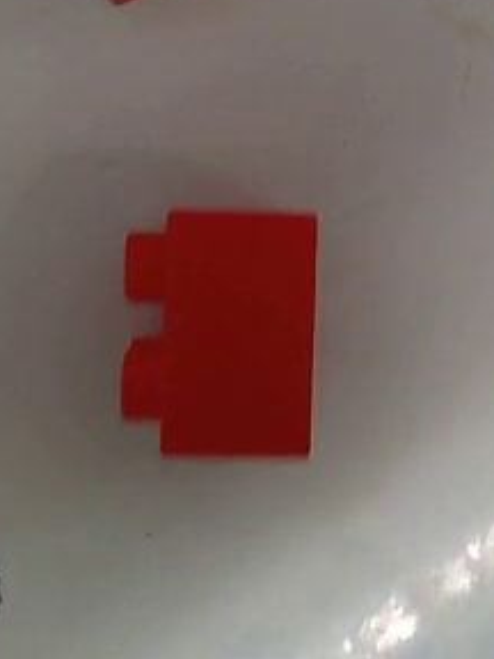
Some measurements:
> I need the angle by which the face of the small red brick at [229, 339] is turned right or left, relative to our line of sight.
0 degrees
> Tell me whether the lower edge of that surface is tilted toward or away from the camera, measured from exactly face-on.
away
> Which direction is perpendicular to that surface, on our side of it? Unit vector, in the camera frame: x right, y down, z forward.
(0.02, 0.18, -0.98)
